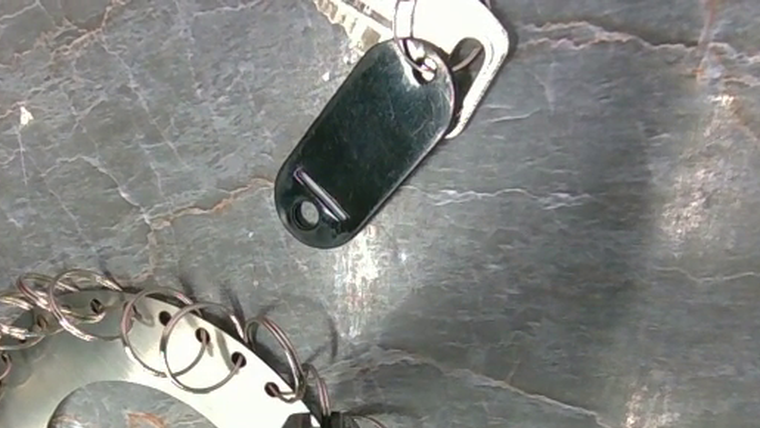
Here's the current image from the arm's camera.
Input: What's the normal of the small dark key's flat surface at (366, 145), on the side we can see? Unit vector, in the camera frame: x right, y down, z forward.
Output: (-0.38, 0.17, -0.91)
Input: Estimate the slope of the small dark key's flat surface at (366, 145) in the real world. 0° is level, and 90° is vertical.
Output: 6°
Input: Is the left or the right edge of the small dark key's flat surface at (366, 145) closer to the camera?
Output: the right edge
